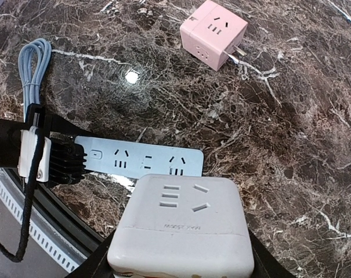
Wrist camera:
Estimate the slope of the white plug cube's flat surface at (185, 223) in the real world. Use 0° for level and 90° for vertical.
64°
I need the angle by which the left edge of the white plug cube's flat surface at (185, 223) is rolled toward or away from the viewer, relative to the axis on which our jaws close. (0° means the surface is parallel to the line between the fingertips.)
toward the viewer by 4°
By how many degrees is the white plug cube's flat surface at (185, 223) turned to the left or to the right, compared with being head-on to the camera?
to the right by 5°
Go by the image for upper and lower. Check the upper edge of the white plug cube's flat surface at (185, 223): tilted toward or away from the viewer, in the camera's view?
away from the viewer
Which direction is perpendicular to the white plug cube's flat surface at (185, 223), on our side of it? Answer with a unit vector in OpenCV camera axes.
(0.04, -0.90, -0.43)
